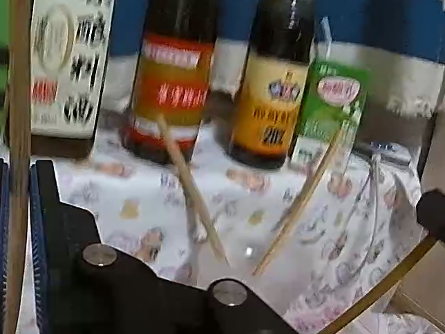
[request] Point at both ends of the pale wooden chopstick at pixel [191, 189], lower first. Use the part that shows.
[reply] [224, 264] and [156, 115]
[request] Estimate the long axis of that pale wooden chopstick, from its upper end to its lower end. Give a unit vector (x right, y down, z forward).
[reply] [0.43, 0.87, 0.23]
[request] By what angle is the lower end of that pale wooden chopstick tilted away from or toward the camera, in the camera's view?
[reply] 14 degrees away.
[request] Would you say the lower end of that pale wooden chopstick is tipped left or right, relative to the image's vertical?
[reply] Right.
